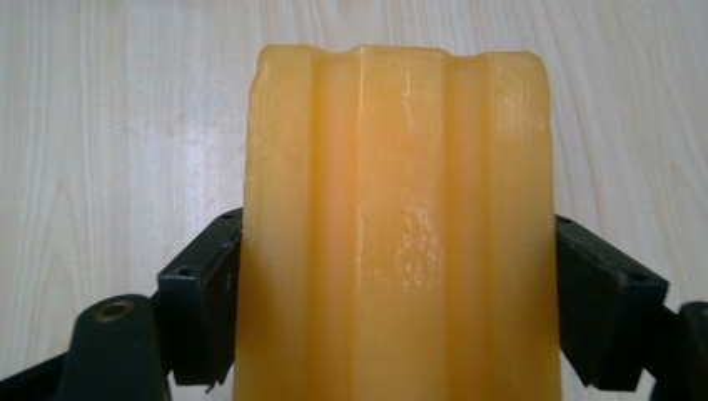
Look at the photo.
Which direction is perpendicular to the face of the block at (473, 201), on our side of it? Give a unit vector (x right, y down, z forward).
x=0.00, y=-0.08, z=-1.00
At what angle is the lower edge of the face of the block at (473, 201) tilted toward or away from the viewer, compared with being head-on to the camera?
toward by 5 deg
